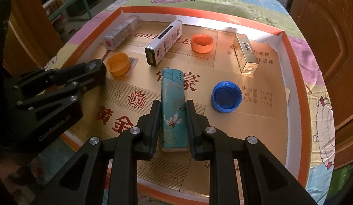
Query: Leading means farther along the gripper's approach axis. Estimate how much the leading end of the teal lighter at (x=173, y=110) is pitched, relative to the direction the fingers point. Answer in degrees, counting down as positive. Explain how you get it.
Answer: Ends: upper (x=171, y=68); lower (x=174, y=151)
Axis, lower to upper (right, down, forward): x=-0.05, y=-0.90, z=0.43
Fingers: x=-0.02, y=-0.48, z=0.87
Result: -35
